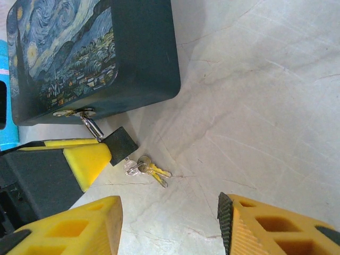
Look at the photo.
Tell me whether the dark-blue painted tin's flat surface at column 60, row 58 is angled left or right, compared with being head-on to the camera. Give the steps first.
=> Normal (right, down, forward): x=-0.57, y=-0.01, z=-0.82
Result: left
